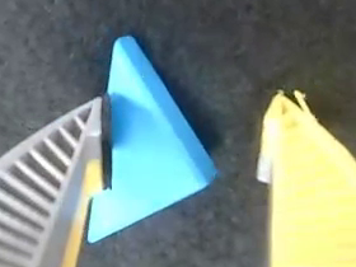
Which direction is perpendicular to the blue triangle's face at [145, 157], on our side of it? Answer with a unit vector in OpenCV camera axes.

[-0.31, 0.38, -0.87]

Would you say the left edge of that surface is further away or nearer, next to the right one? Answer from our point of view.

Further away

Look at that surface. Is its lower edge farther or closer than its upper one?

Farther

